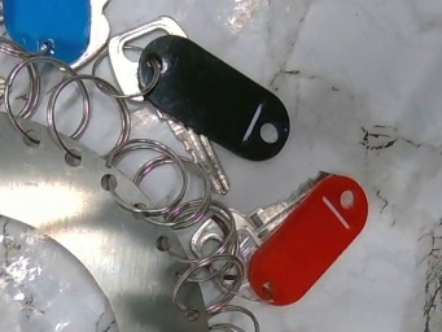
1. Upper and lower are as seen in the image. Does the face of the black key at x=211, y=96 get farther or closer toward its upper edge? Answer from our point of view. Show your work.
Normal (right, down, forward): [0.19, -0.13, -0.97]
Result: farther
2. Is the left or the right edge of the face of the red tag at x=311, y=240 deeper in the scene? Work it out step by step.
Normal (right, down, forward): [0.18, -0.16, -0.97]
Result: right
